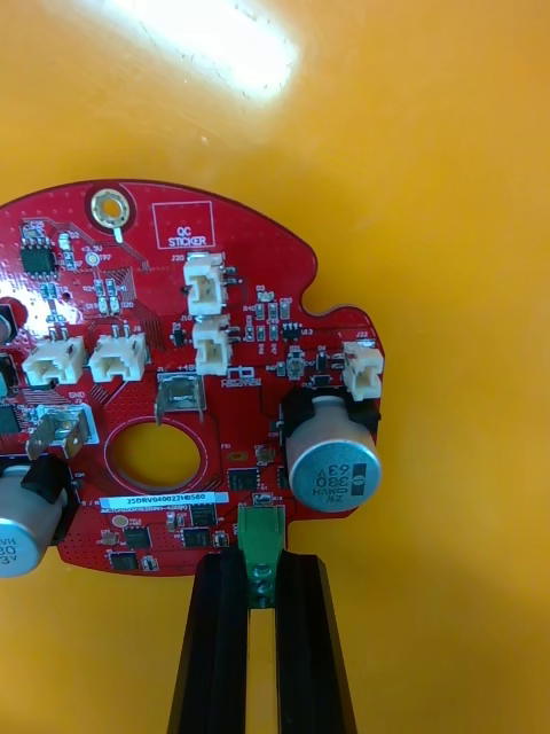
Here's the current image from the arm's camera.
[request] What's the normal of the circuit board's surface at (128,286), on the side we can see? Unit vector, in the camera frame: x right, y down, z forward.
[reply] [0.07, 0.43, -0.90]
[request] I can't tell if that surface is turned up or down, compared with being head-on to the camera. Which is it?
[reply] Down.
